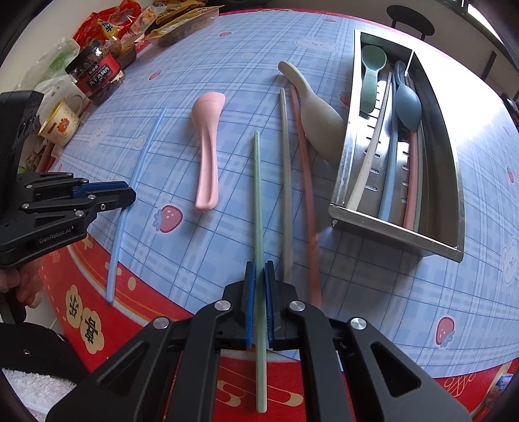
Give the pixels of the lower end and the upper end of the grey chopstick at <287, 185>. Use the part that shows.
<287, 282> and <282, 88>
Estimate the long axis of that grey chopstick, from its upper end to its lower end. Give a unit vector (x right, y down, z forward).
(-0.03, 0.95, -0.31)
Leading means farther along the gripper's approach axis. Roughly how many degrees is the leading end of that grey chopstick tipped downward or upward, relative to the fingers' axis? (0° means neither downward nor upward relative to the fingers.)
59 degrees upward.
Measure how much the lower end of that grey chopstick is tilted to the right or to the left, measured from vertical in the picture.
1 degree to the right.
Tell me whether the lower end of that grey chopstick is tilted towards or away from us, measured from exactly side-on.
Towards us.
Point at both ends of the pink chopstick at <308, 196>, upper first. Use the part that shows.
<291, 86> and <314, 308>
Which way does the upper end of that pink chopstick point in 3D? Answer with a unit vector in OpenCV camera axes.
(-0.01, -0.95, 0.32)
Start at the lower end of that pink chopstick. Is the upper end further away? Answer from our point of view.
Yes.
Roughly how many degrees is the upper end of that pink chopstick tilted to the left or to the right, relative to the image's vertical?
6 degrees to the left.
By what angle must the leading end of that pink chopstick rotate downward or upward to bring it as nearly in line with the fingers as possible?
Turn it 58 degrees downward.
